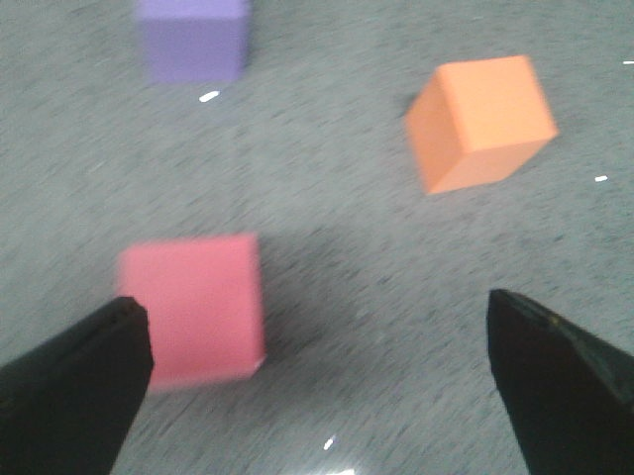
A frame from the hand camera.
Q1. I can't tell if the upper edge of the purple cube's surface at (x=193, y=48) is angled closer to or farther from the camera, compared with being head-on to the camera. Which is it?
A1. closer

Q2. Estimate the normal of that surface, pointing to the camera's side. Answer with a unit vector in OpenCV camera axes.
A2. (0.16, 0.94, -0.29)

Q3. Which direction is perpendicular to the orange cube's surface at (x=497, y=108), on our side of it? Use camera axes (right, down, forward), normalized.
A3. (0.17, -0.30, -0.94)

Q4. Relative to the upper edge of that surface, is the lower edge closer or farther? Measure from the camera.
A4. closer

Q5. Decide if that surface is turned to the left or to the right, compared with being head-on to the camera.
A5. right

